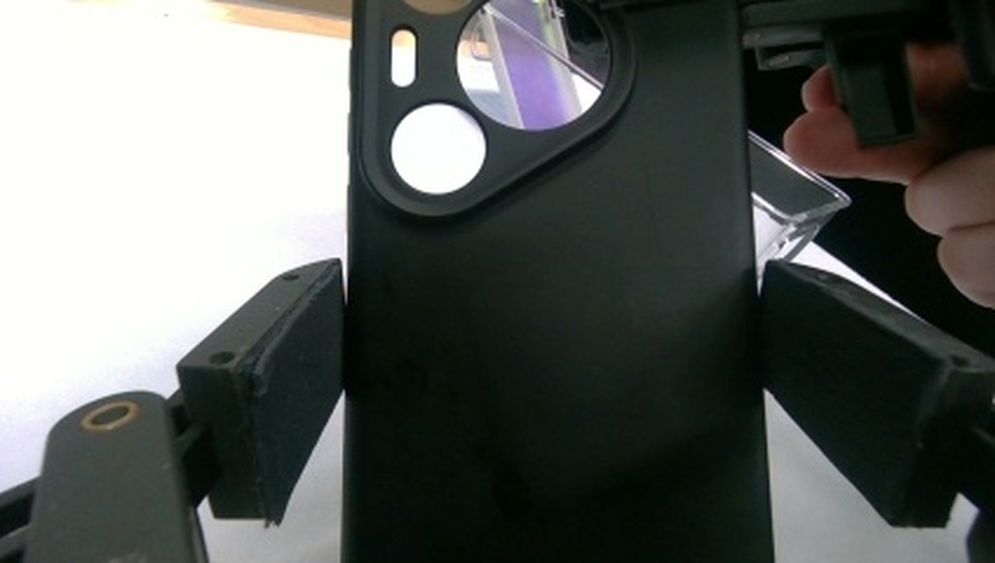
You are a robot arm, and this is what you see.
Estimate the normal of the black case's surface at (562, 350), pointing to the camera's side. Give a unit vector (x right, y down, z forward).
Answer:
[-0.05, -0.21, -0.98]
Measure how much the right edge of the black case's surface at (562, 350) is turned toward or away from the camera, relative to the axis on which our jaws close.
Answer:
3 degrees toward
